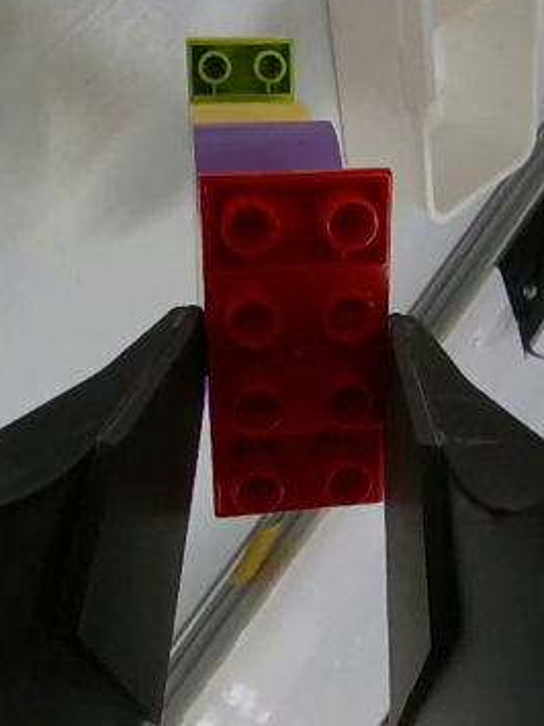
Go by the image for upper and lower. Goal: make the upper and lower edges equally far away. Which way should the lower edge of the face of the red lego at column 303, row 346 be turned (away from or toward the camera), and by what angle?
Turn it toward the camera by 20°

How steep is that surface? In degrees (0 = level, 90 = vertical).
40°

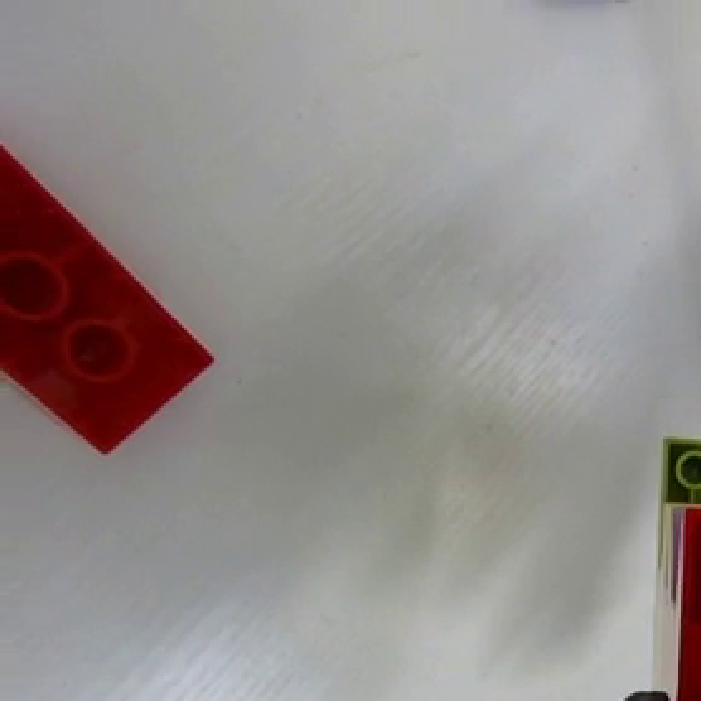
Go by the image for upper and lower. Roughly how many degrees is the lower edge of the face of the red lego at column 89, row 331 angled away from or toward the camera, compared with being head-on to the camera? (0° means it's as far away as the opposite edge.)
Away by 1°

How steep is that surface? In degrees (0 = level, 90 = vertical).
2°

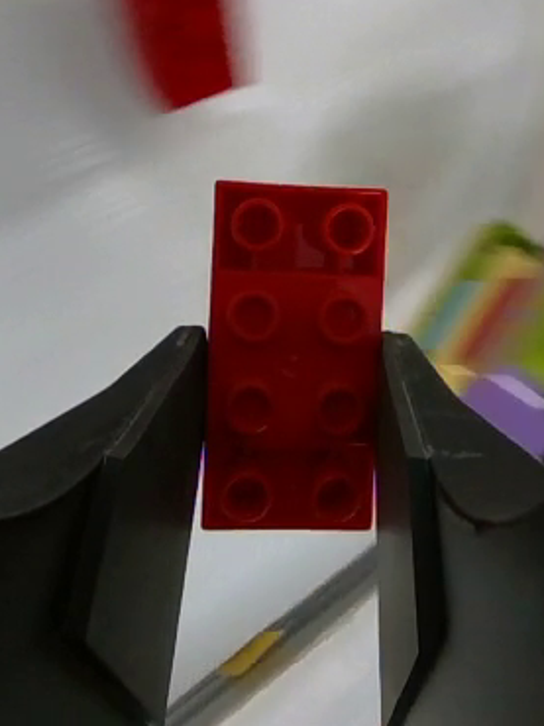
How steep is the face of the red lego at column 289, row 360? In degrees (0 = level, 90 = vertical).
39°

